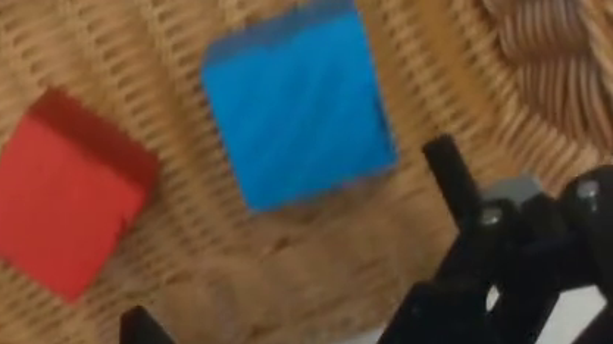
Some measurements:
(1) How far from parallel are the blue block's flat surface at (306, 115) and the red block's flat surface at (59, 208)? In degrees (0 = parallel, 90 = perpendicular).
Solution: 8°.
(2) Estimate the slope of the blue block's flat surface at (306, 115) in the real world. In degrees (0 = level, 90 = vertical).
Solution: 4°.
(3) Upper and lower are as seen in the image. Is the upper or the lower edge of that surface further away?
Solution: Lower.
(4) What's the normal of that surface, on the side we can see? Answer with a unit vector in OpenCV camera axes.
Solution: x=-0.01, y=0.39, z=-0.92
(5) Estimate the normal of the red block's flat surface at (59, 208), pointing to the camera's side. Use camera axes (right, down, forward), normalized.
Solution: x=0.08, y=0.28, z=-0.96
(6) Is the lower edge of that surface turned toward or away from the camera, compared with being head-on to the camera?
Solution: Away.
